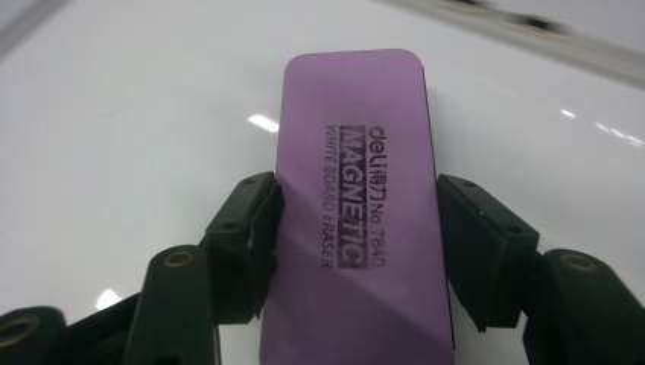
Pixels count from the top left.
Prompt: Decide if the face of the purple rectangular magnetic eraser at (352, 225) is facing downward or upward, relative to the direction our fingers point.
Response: up

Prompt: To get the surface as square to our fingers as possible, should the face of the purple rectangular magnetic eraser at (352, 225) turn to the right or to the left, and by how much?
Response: turn it 8° right

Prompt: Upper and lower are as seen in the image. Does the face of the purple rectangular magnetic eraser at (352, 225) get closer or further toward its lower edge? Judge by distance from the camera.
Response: closer

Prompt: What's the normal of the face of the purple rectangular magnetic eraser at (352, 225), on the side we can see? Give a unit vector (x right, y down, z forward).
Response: (-0.10, -0.34, -0.94)

